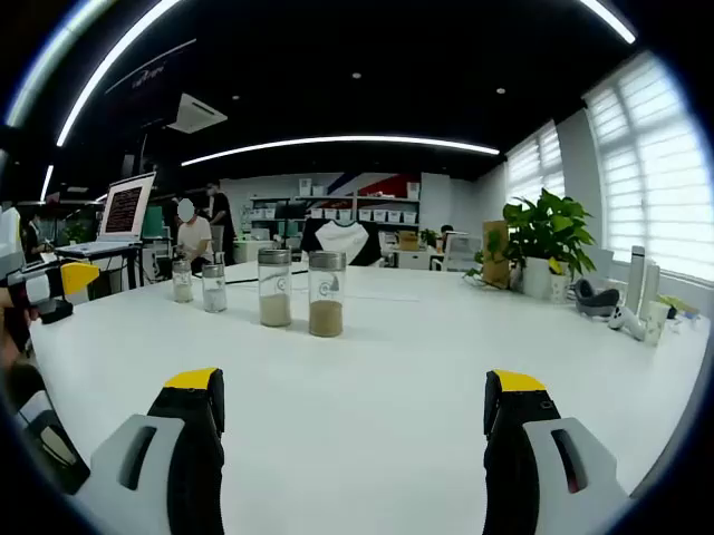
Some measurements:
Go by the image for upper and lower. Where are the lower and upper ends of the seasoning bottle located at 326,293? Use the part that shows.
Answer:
326,335 and 327,251
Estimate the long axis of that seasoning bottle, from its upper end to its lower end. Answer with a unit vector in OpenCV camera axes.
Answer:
x=-0.04, y=0.99, z=0.15
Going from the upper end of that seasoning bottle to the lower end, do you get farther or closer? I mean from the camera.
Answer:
Farther.
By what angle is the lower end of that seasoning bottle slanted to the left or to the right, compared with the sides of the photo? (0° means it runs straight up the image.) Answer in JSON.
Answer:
{"direction": "left", "degrees": 1}
